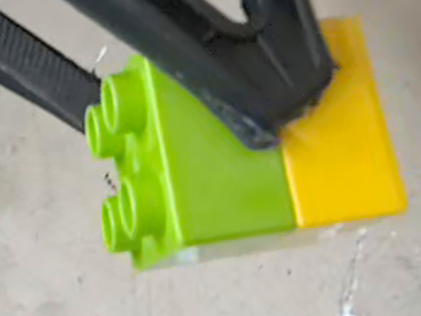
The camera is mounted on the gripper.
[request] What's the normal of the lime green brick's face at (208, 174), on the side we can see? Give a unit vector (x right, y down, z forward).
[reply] [0.23, -0.25, -0.94]
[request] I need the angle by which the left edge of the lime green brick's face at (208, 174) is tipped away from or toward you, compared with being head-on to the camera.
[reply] Toward by 14°
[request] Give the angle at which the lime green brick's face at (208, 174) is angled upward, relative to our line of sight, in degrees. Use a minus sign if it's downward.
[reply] 14
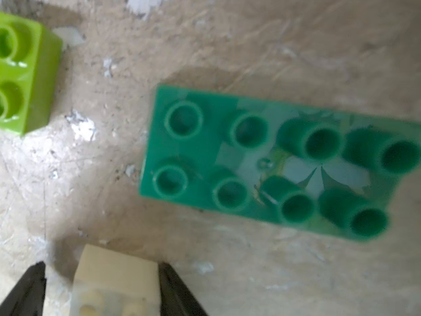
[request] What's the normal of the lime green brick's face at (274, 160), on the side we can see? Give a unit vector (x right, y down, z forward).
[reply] [0.28, 0.24, -0.93]
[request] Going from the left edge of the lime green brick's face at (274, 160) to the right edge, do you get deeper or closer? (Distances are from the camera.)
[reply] Deeper
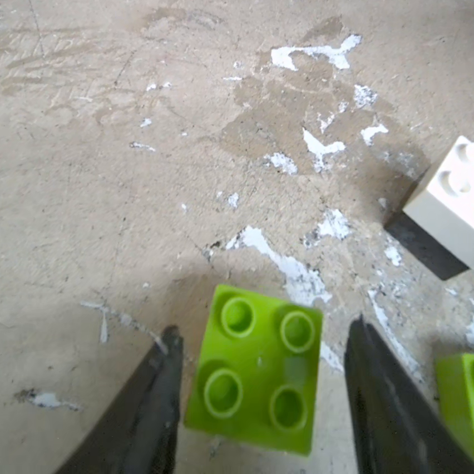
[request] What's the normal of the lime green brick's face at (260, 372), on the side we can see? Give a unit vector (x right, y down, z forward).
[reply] [0.02, -0.24, -0.97]
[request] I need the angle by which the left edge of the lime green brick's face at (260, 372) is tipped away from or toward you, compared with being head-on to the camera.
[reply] Toward by 4°
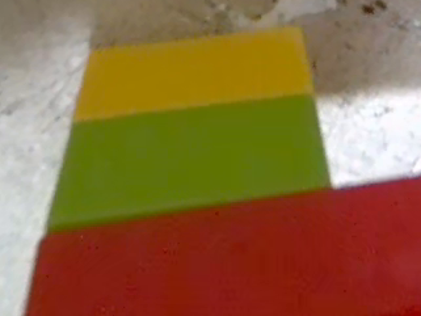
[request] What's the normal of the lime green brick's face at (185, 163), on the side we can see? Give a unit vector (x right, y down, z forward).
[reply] [-0.10, -0.84, -0.53]
